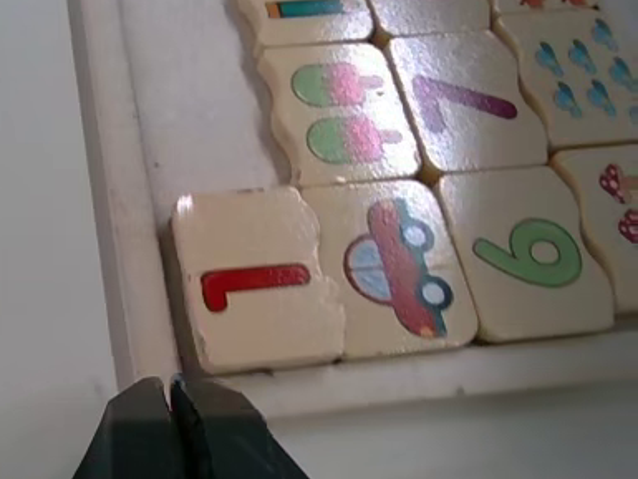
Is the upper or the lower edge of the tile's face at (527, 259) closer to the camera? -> The lower edge.
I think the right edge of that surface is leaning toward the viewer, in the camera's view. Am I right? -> Nope.
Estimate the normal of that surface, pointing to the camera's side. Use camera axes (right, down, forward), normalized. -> x=0.34, y=-0.44, z=-0.83
